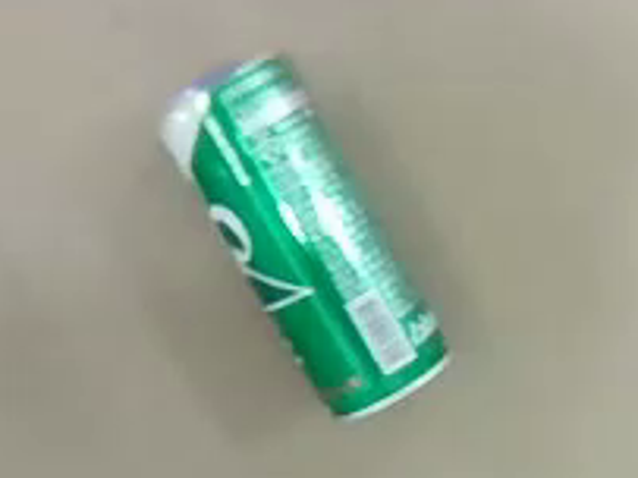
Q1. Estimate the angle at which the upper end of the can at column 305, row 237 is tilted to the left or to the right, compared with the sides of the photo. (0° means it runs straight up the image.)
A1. left by 29 degrees

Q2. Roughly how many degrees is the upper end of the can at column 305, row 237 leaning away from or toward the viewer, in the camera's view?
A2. toward by 2 degrees

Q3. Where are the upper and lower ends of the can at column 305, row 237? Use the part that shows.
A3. column 214, row 74 and column 395, row 402

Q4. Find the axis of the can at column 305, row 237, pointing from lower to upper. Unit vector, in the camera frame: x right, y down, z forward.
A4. (-0.47, -0.88, -0.04)

